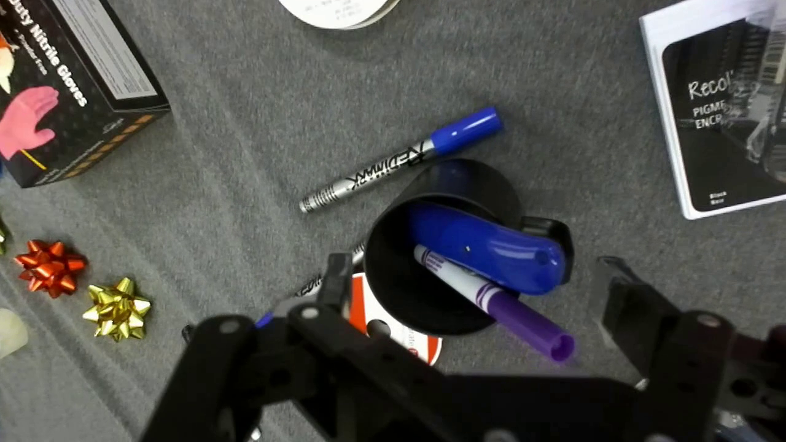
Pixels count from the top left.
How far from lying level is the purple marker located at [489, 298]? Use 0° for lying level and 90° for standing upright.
48°.
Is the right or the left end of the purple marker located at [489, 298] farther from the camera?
Left.
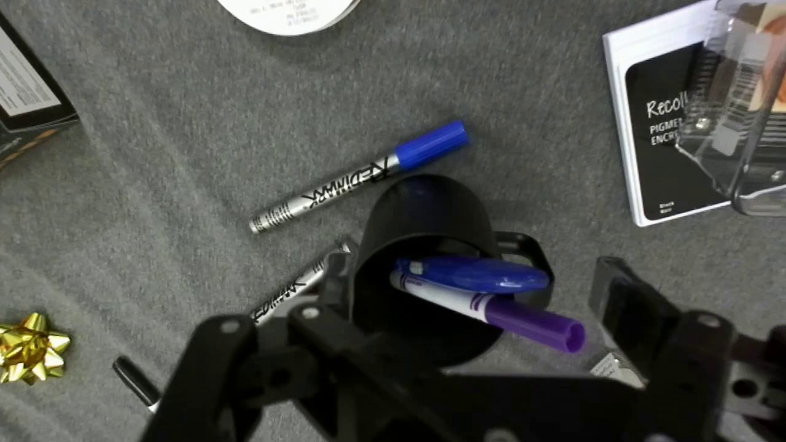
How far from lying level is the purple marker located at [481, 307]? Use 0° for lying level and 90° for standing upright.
49°.
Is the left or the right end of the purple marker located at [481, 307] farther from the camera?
Left.
